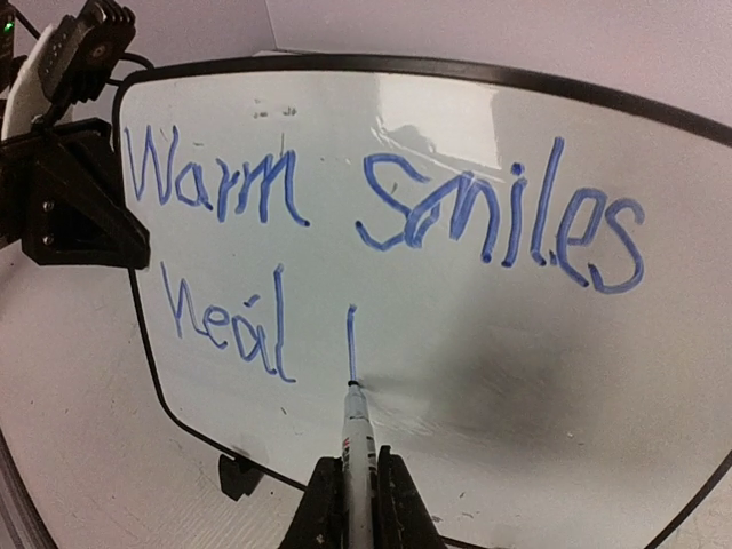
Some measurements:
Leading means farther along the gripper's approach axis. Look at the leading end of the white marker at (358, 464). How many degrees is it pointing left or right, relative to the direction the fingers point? 1° left.
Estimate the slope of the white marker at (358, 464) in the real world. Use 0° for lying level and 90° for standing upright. 49°.
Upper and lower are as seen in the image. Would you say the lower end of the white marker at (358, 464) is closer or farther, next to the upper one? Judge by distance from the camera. Closer.
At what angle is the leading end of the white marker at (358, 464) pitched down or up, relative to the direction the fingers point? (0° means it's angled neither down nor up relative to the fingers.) 23° down.
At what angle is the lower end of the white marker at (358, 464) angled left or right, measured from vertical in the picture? 2° right.
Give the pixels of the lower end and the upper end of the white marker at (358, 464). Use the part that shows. (362, 548) and (355, 381)
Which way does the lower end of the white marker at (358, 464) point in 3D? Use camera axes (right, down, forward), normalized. [0.04, 0.05, -1.00]
